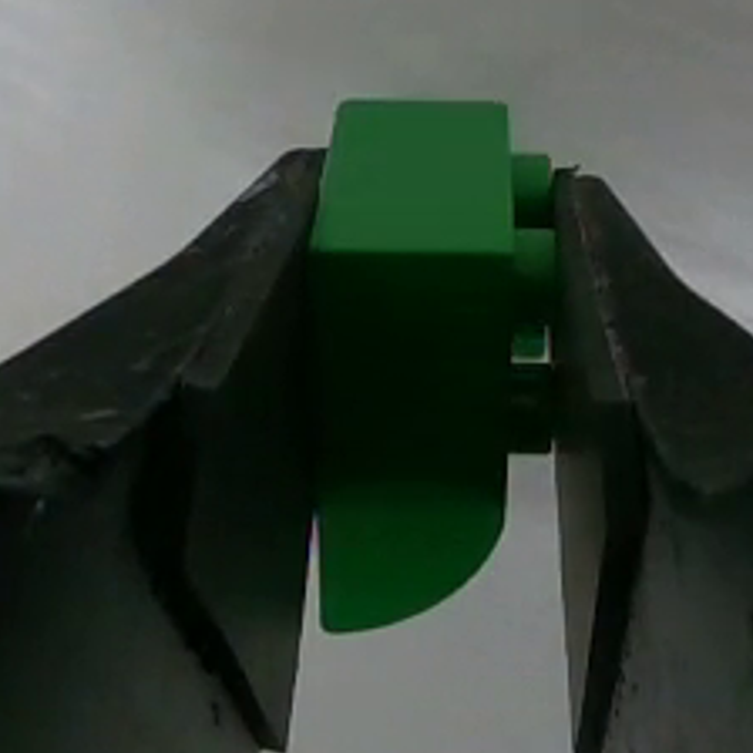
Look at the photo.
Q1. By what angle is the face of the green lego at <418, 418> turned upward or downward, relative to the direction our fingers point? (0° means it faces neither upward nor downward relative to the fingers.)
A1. Up by 27 degrees.

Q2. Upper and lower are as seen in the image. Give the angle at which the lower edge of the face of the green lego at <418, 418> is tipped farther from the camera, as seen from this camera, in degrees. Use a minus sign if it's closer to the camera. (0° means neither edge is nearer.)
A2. 39

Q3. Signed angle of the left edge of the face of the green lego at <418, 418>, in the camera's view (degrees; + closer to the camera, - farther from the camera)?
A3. 1

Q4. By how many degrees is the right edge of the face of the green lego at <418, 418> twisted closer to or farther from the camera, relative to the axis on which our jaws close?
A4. Farther by 4 degrees.

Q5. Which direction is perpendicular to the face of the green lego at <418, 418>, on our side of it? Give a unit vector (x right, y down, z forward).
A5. x=-0.01, y=0.61, z=-0.79

